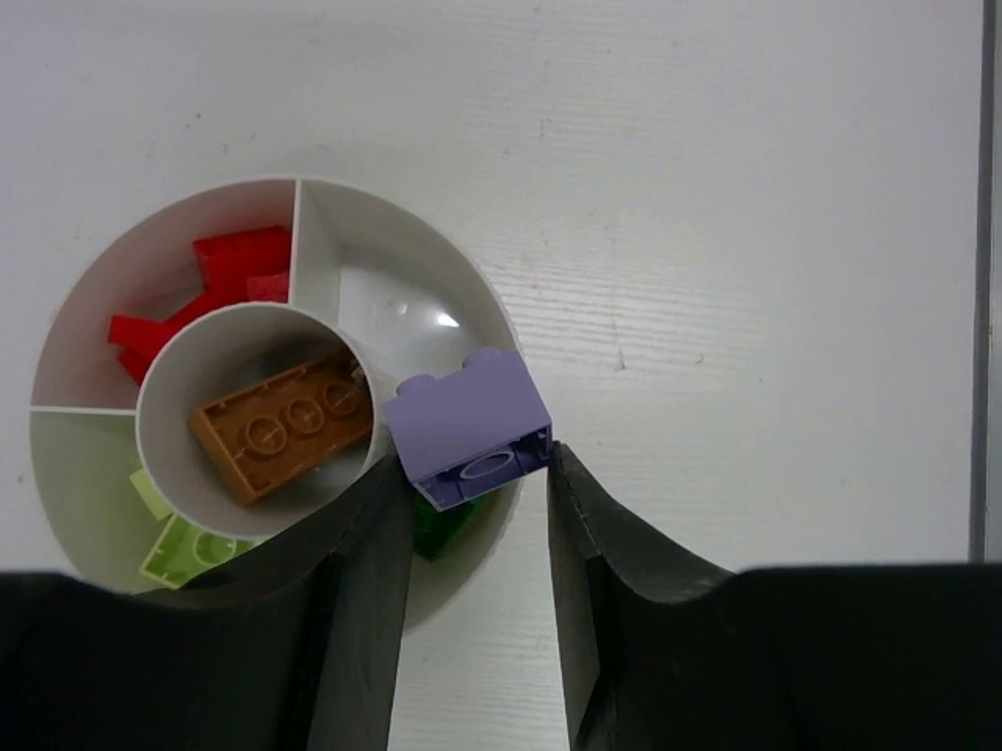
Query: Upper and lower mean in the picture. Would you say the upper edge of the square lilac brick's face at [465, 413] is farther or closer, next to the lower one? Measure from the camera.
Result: Farther.
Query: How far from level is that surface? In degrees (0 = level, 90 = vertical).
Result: 21°.
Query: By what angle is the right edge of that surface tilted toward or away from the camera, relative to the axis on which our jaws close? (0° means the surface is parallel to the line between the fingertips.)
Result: Toward by 5°.
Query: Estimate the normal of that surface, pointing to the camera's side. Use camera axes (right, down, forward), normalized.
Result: [-0.10, -0.36, -0.93]
